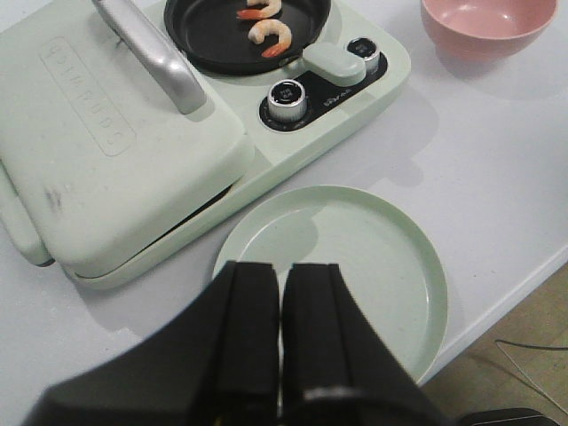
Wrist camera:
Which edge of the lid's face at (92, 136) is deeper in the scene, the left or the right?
The left edge.

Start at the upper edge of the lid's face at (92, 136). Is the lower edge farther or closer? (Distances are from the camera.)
Closer.

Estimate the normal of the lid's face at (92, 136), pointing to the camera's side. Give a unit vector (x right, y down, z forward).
[-0.14, -0.37, -0.92]

